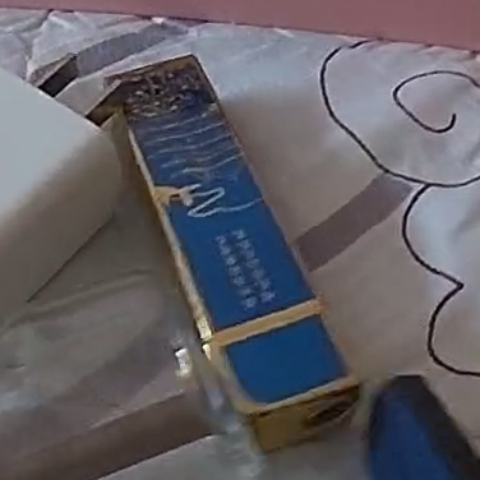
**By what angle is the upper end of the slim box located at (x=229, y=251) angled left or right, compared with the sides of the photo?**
Left by 22 deg

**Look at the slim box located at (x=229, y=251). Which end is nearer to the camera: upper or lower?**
Lower

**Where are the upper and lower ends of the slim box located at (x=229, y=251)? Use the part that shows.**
(x=149, y=63) and (x=304, y=441)

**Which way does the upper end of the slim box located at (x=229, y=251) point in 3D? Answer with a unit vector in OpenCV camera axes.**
[-0.33, -0.76, 0.56]

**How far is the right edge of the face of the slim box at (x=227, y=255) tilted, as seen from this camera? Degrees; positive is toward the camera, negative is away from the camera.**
-5

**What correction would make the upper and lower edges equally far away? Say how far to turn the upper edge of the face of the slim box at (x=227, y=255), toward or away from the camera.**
Turn it toward the camera by 37 deg

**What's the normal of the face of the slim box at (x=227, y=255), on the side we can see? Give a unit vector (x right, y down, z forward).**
[0.07, -0.61, -0.79]

